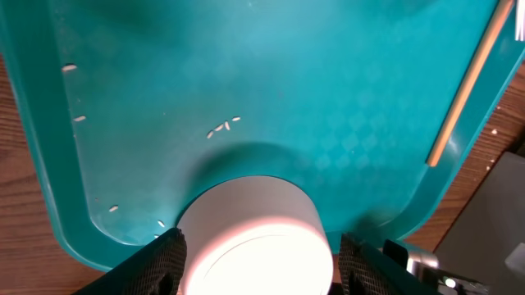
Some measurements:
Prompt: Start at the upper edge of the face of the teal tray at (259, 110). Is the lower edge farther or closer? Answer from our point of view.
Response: farther

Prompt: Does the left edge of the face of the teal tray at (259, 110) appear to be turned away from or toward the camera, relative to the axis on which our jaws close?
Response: toward

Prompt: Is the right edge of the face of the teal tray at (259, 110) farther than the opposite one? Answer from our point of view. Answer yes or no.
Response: yes

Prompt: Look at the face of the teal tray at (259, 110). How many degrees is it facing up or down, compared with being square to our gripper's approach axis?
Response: down by 4 degrees

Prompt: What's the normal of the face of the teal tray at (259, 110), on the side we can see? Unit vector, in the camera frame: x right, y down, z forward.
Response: (0.24, 0.48, -0.84)

